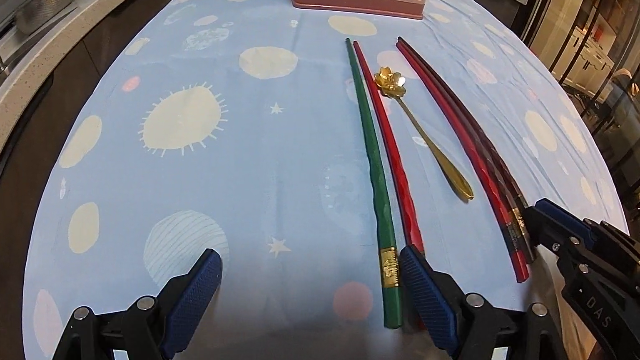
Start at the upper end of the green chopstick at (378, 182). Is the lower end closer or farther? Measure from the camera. Closer.
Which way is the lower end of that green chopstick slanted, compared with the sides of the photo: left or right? Right.
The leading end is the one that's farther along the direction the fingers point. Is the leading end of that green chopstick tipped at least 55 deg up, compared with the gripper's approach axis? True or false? False.
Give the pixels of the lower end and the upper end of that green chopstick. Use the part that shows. (393, 329) and (347, 38)
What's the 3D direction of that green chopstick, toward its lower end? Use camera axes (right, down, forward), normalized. (0.03, 0.86, -0.51)
